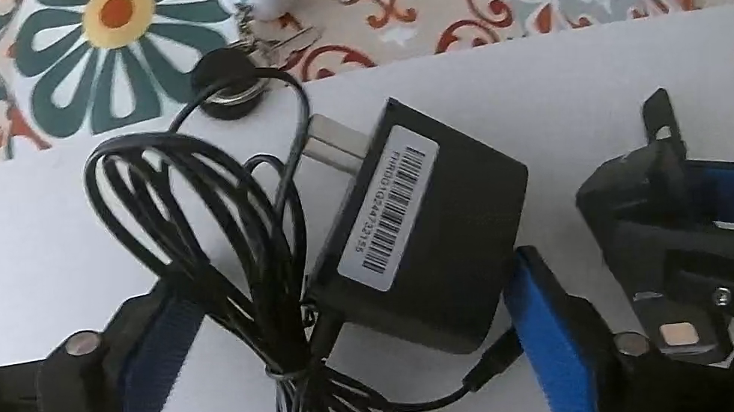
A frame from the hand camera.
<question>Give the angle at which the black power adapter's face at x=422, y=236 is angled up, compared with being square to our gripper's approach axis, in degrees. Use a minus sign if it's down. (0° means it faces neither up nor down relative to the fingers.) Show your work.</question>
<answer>Normal (right, down, forward): (0.29, -0.20, -0.94)
Fingers: (-0.03, -0.42, 0.91)
Result: 37</answer>
